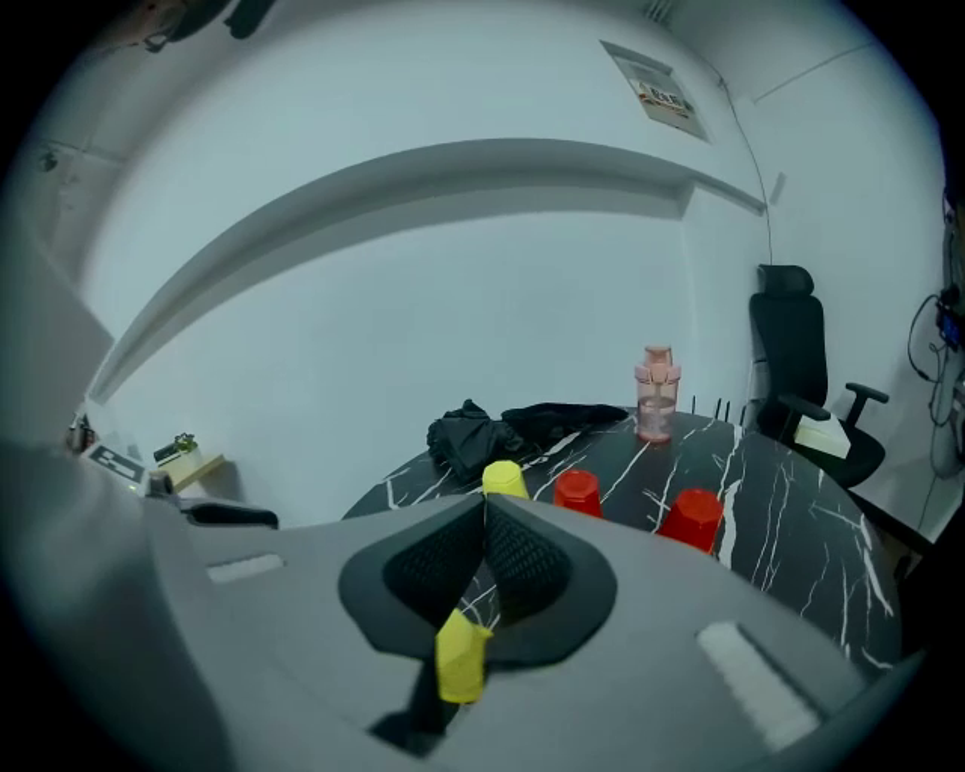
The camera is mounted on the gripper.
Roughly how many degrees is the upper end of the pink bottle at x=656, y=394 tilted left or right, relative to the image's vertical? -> 3° right
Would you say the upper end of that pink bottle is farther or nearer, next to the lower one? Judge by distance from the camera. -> nearer
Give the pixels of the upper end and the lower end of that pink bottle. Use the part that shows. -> x=657, y=345 and x=652, y=443
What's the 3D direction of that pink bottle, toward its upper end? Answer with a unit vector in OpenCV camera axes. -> x=-0.22, y=-0.92, z=-0.32
